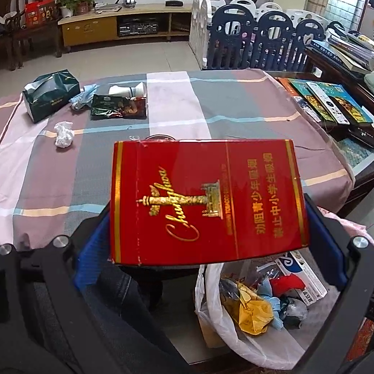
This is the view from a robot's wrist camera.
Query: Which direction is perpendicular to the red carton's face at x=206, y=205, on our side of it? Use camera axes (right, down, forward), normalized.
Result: [0.02, -0.20, -0.98]
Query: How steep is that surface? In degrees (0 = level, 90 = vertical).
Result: 23°
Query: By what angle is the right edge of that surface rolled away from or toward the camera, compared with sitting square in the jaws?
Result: away from the camera by 6°
